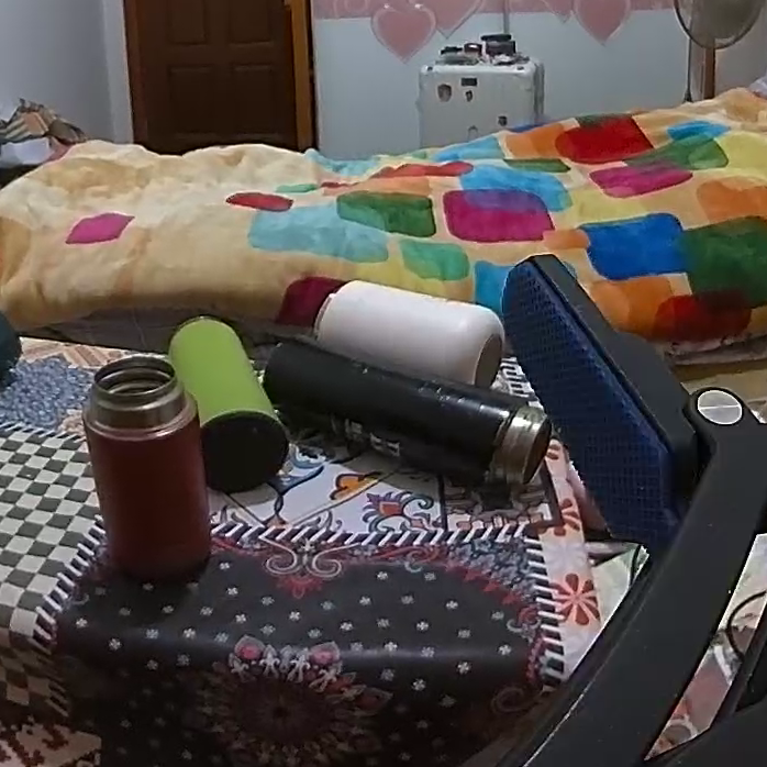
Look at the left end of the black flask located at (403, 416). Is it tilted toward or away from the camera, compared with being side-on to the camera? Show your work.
Ends: left (264, 362); right (543, 462)
Axis, right to left (right, down, forward): [-0.85, -0.32, 0.42]
Result: Away from the camera.

